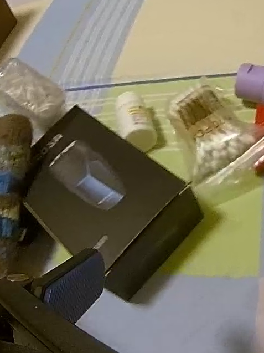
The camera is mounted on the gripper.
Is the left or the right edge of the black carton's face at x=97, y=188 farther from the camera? left
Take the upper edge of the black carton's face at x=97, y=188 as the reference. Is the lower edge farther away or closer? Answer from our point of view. closer
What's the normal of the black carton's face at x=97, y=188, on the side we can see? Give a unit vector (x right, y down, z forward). [-0.35, -0.52, -0.78]
